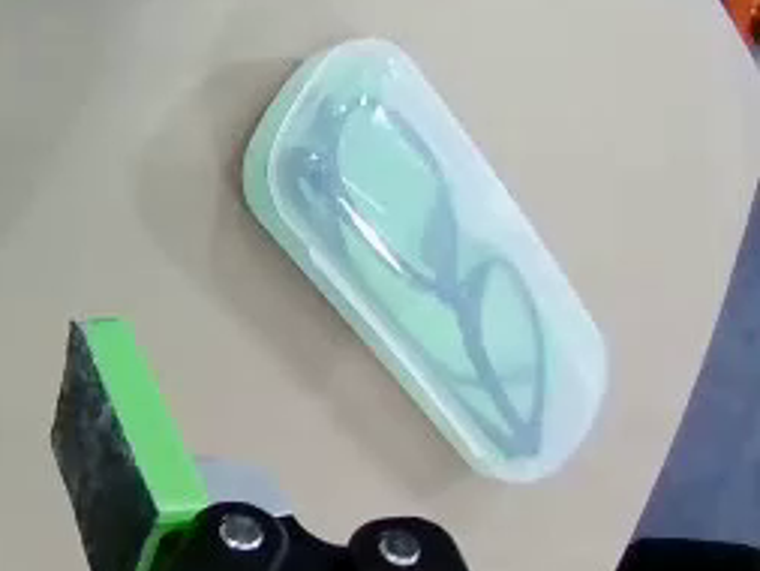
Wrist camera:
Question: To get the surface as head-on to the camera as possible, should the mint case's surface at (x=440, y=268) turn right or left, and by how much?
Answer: turn it 46 degrees left

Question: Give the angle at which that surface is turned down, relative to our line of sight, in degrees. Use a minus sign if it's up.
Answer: 9

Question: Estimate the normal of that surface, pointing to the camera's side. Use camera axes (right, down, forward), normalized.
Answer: x=0.67, y=0.12, z=-0.73

